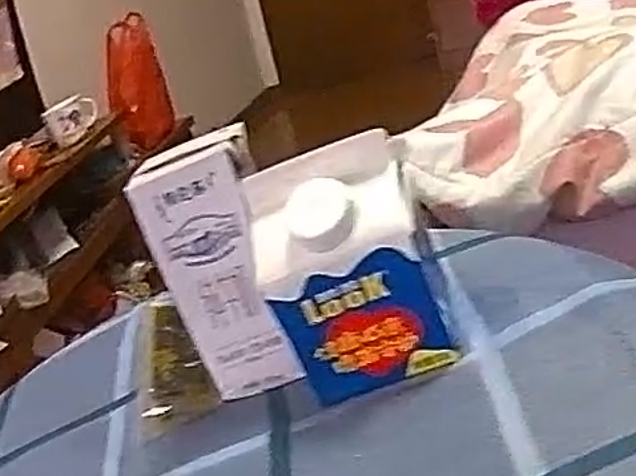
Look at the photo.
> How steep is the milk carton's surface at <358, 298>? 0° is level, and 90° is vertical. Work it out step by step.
Normal (right, down, forward): [-0.01, 0.50, -0.87]
Up: [-0.36, -0.86, -0.37]
Result: 84 degrees.
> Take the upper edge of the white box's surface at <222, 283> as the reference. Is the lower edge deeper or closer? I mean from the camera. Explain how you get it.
Normal (right, down, forward): [-0.14, 0.41, -0.90]
Result: Deeper.
